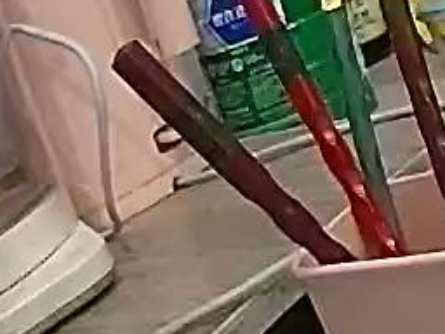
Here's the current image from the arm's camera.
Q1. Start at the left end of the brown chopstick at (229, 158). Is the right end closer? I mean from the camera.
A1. No

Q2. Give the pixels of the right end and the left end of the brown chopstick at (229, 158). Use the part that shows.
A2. (344, 267) and (119, 48)

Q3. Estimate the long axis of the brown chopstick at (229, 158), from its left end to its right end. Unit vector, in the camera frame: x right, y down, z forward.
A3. (0.70, 0.64, 0.30)

